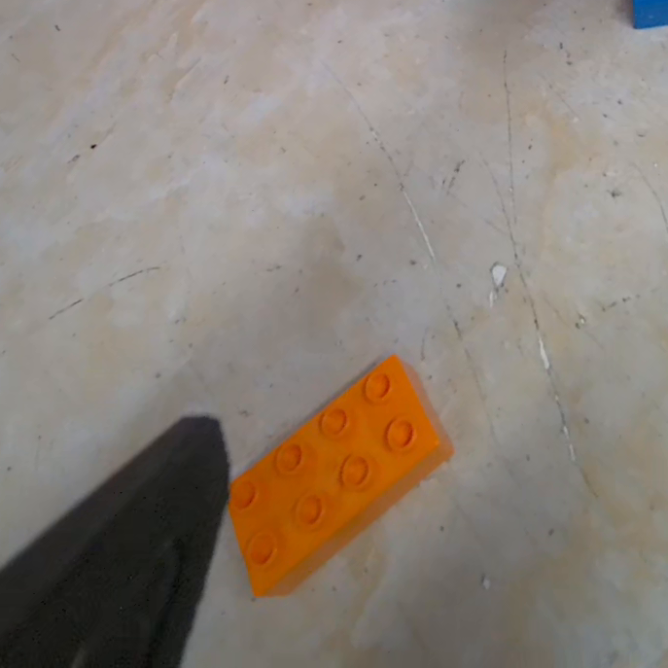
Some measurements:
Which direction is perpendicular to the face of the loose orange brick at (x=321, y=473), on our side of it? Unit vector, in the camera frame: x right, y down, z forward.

[-0.41, -0.25, -0.88]

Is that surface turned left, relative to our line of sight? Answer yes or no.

yes

